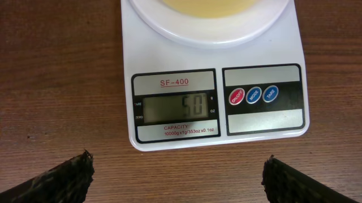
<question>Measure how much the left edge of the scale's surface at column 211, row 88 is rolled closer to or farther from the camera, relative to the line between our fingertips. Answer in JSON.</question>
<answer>{"direction": "closer", "degrees": 3}</answer>
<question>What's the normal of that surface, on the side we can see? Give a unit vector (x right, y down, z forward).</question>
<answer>(0.05, -0.04, -1.00)</answer>
